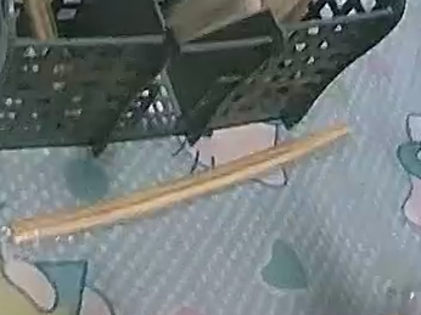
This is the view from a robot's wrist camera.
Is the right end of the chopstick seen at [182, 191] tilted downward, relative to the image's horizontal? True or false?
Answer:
False.
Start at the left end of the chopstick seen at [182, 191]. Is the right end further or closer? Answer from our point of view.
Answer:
Further.
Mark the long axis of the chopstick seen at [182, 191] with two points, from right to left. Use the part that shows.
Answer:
[349, 128] and [10, 236]
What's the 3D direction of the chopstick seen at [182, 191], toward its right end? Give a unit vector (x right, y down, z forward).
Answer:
(0.82, -0.29, 0.50)
